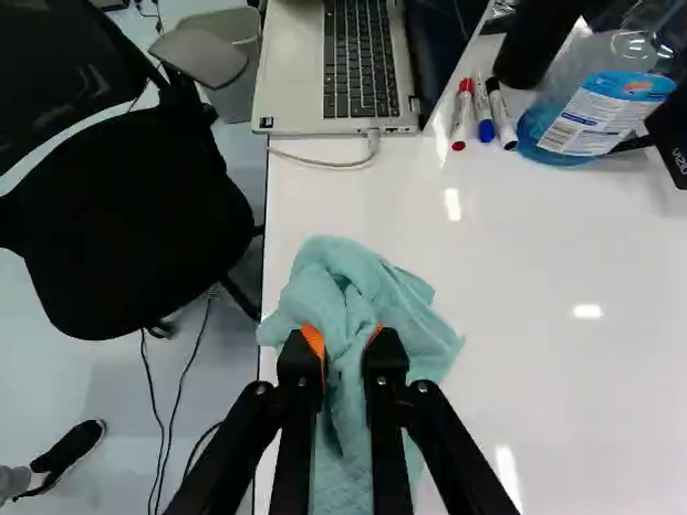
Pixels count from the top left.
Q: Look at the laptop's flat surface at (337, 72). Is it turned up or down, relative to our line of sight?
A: Up
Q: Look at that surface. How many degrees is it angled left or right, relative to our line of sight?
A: 0 degrees
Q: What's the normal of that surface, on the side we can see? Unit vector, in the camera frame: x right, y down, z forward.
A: [0.02, -0.36, -0.93]
